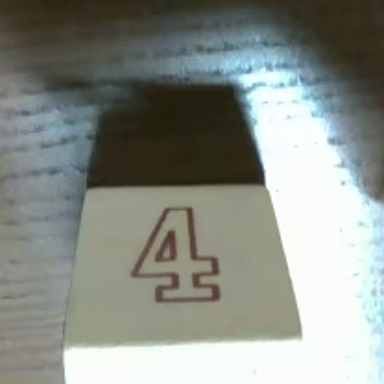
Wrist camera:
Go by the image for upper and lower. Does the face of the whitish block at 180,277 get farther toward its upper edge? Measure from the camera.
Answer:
Yes.
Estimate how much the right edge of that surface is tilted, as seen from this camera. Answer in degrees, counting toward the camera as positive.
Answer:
-1
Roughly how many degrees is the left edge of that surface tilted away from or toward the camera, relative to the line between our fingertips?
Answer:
Toward by 1°.
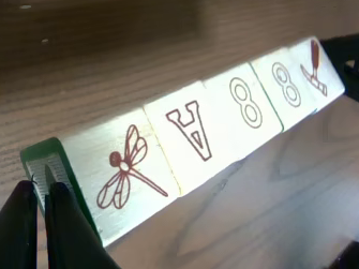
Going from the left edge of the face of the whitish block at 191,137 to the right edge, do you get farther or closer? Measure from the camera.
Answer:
Farther.
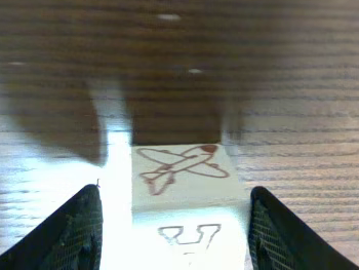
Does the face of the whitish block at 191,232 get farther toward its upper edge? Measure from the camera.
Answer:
No.
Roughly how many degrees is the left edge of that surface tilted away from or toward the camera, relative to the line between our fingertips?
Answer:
Toward by 6°.
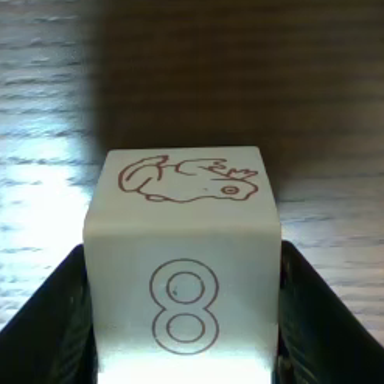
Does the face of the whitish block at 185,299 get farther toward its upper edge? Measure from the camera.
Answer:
No.
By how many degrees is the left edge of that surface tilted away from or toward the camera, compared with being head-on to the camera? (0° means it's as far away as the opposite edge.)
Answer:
Toward by 2°.
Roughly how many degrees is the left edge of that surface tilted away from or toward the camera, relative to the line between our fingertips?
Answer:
Toward by 1°.
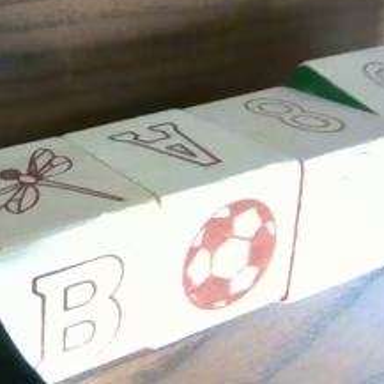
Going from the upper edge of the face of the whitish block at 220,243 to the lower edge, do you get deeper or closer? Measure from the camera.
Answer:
Deeper.
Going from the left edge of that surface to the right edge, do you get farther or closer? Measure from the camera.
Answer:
Farther.
